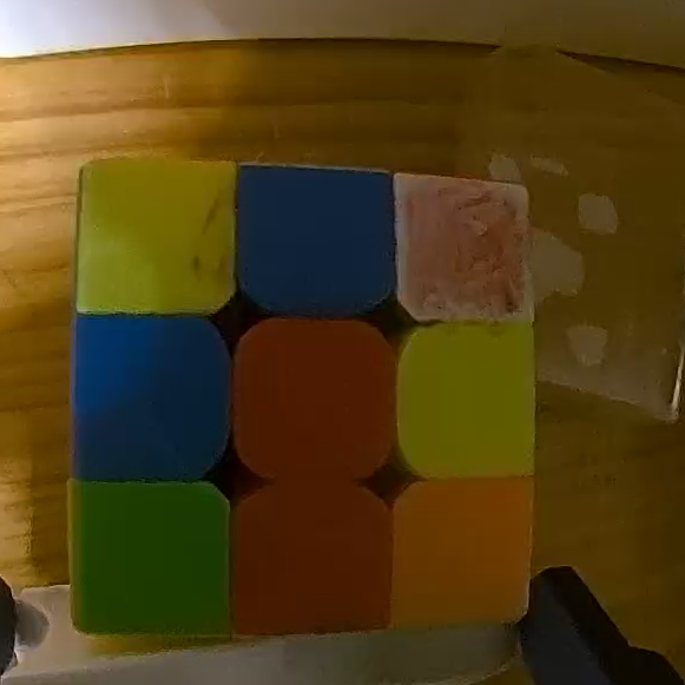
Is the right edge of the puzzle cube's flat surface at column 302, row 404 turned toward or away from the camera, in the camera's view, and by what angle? away from the camera by 8 degrees
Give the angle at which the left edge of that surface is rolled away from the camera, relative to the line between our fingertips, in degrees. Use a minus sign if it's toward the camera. -4
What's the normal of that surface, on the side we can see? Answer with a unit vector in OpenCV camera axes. (0.20, -0.08, -0.98)
